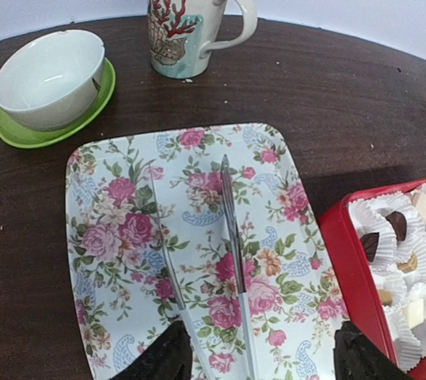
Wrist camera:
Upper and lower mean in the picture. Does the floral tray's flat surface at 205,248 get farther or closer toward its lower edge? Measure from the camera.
closer
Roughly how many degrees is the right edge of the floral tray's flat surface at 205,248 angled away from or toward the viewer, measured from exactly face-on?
6 deg away from the viewer
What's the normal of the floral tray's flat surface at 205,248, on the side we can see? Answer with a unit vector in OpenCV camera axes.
[0.13, -0.43, -0.89]
